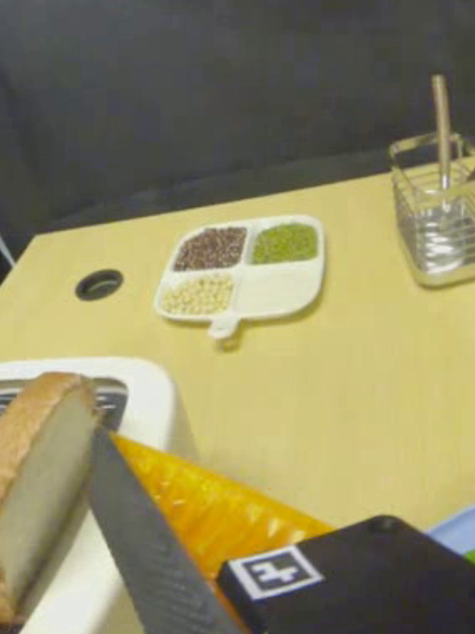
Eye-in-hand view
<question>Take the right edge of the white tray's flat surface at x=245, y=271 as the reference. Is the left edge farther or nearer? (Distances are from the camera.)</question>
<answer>Farther</answer>
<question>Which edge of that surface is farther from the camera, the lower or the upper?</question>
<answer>Upper</answer>
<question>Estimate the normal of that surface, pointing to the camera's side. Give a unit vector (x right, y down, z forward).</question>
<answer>x=-0.20, y=-0.72, z=-0.67</answer>
